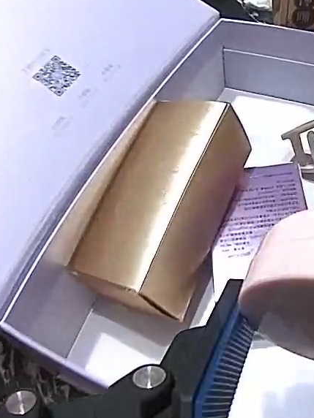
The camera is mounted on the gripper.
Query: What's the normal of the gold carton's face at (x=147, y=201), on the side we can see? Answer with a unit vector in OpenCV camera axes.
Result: [-0.43, -0.53, -0.73]
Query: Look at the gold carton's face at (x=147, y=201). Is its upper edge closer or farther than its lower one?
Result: farther
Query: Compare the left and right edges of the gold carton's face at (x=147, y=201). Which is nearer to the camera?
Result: the right edge
